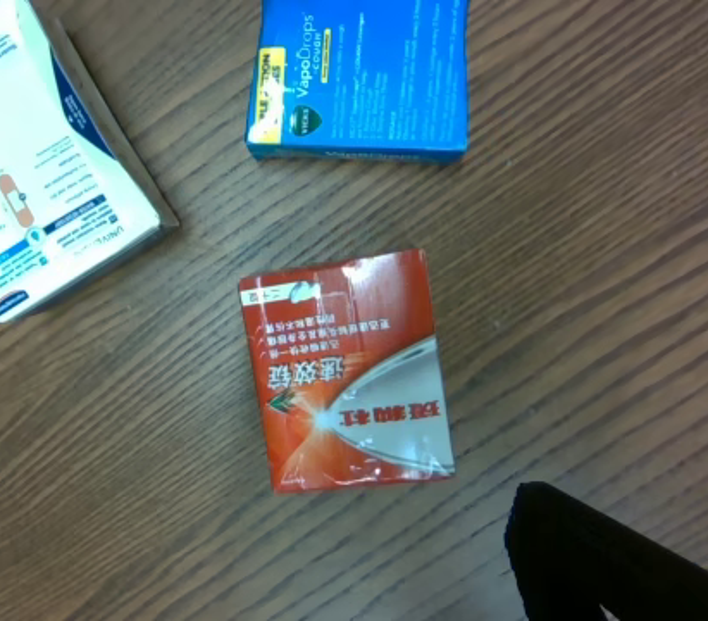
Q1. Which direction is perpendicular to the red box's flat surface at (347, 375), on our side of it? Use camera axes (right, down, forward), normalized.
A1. (0.05, 0.07, -1.00)

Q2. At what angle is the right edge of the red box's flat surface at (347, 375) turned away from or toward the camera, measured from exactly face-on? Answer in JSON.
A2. {"direction": "away", "degrees": 2}

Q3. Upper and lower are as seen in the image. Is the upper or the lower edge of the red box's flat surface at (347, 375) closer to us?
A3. upper

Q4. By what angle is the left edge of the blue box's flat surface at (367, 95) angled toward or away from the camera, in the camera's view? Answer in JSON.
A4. {"direction": "toward", "degrees": 4}

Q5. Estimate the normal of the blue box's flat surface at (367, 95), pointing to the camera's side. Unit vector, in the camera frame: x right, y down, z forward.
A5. (0.06, 0.14, -0.99)

